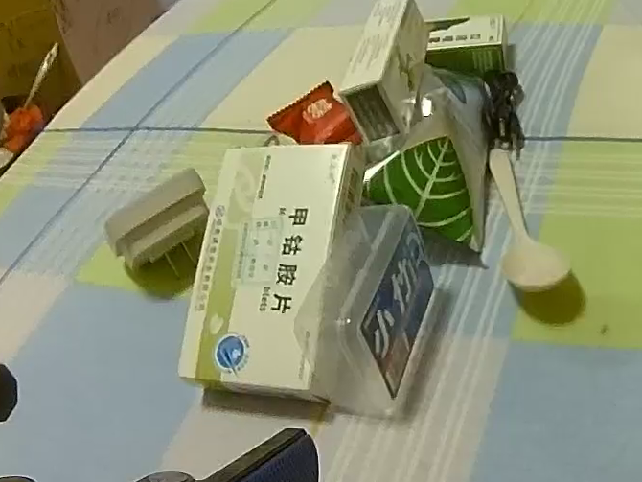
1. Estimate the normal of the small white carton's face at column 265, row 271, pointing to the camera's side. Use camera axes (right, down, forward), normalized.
[-0.38, -0.37, -0.84]
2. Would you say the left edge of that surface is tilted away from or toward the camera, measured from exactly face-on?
away
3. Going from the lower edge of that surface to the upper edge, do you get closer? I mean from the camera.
no
